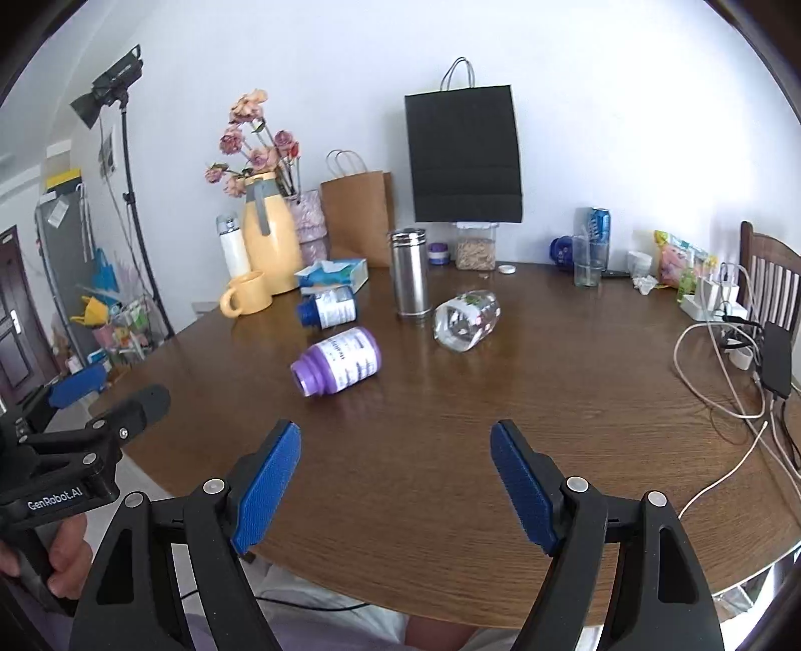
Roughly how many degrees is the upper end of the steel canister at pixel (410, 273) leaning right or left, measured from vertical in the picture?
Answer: 4° left
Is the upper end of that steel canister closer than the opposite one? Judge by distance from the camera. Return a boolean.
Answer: true
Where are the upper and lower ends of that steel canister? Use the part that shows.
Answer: (407, 228) and (413, 318)
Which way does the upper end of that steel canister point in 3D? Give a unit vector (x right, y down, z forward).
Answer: (-0.08, -0.89, -0.45)
